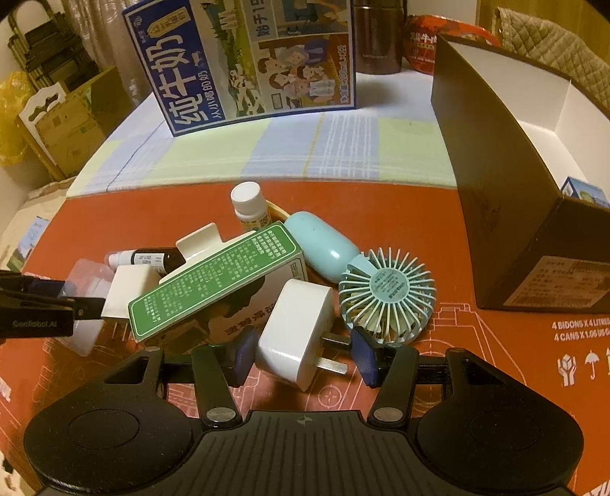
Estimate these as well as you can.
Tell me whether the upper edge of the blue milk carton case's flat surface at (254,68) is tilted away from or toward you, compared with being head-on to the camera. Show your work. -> Normal (right, down, forward): x=0.02, y=0.82, z=-0.58
Result: toward me
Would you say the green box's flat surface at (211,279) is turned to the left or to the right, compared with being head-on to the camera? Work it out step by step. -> Normal (right, down, forward): x=-0.09, y=-0.58, z=-0.81
Result: to the left
